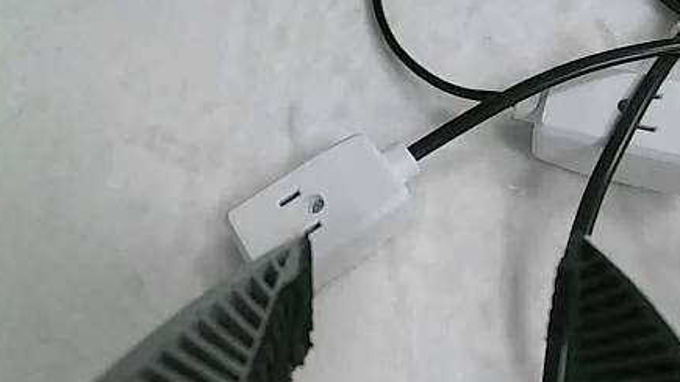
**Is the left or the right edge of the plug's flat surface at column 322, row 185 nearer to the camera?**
Right.

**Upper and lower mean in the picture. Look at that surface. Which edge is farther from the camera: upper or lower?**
Upper.

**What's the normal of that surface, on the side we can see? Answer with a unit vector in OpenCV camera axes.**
[-0.11, -0.38, -0.92]

